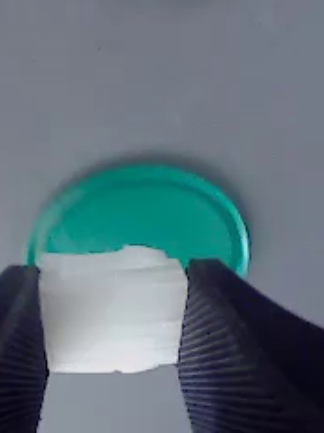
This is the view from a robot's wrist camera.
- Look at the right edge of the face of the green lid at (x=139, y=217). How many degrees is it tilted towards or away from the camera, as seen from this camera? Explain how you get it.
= Normal (right, down, forward): (0.15, 0.35, -0.92)
Result: Away by 7°
